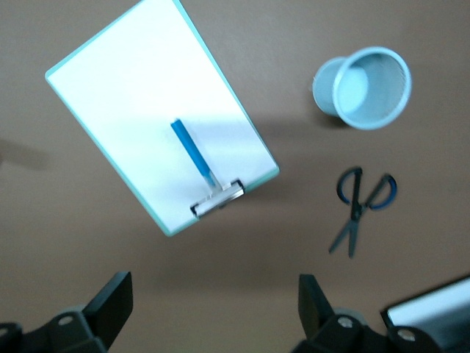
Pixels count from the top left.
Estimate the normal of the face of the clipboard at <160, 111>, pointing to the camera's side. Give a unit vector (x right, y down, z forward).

[0.00, 0.29, -0.96]

